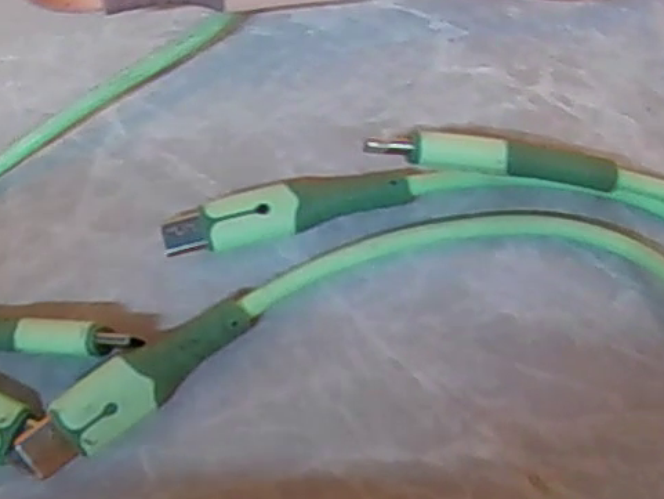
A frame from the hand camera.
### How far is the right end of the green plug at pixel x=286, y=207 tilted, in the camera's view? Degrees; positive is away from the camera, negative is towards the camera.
3

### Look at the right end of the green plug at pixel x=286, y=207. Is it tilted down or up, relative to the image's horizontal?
up

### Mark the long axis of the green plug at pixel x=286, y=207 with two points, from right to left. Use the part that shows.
x=410, y=180 and x=163, y=242

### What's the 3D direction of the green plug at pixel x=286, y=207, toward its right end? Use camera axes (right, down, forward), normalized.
(0.97, -0.25, 0.08)

